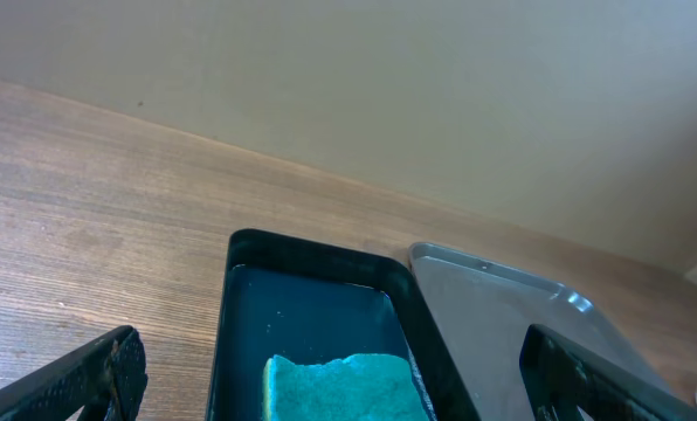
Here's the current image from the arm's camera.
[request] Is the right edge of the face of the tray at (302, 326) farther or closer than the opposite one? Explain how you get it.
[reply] Normal (right, down, forward): x=0.36, y=-0.81, z=-0.46
Result: farther
